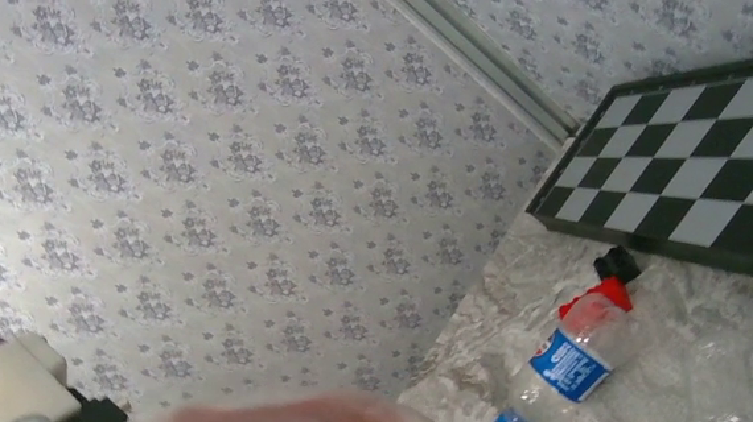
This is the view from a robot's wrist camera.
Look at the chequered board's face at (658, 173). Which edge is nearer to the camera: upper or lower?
lower

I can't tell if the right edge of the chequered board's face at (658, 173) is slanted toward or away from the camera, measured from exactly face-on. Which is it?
toward

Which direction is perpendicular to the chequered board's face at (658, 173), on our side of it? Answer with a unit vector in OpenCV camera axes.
x=-0.78, y=-0.55, z=-0.29

